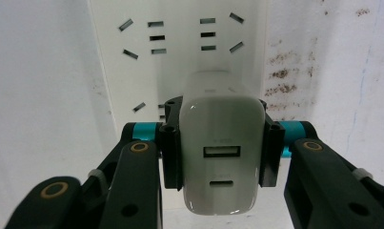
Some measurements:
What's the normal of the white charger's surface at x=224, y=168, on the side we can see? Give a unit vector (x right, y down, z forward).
[-0.01, 0.31, -0.95]
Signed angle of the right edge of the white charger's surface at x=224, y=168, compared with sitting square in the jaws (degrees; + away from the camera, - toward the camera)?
0
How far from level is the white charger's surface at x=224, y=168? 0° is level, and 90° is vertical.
4°
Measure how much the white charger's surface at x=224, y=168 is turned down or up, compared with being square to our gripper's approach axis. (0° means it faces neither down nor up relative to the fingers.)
0°
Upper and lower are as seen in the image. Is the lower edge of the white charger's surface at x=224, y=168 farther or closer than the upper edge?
Farther
